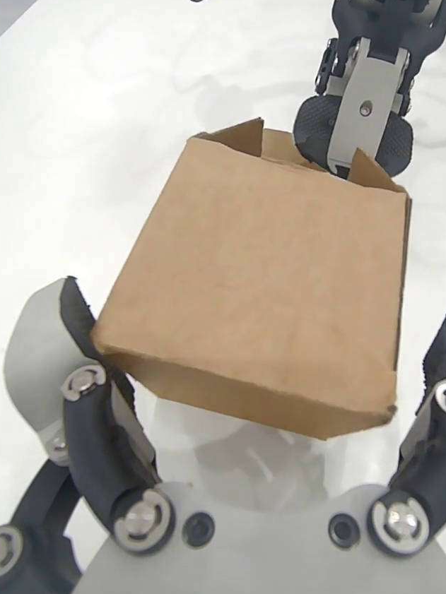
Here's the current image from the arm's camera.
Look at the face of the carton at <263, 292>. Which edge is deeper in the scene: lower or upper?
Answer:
Upper.
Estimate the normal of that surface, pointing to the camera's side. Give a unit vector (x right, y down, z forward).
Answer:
[-0.04, -0.44, -0.90]
